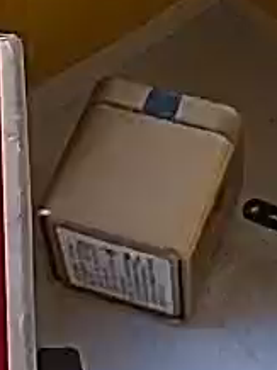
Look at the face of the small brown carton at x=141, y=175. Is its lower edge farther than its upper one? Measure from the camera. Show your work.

Normal (right, down, forward): x=-0.05, y=-0.50, z=-0.87
Result: No

